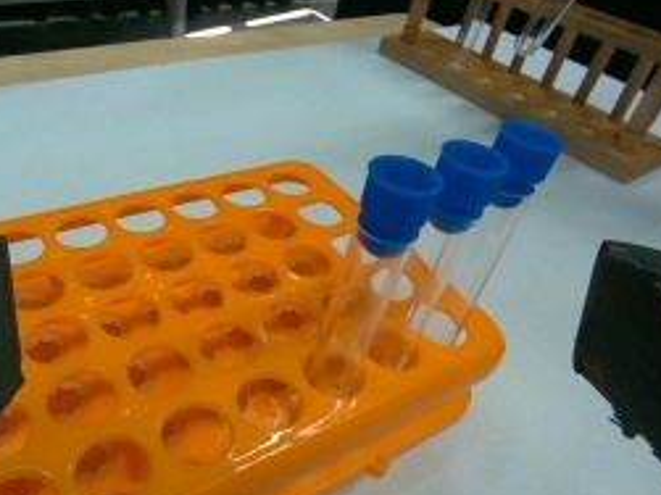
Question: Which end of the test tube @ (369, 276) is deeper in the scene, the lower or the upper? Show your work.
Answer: Ends: upper (411, 158); lower (326, 393)
Axis, lower to upper (right, down, forward): [0.21, -0.74, -0.64]
Result: the lower end

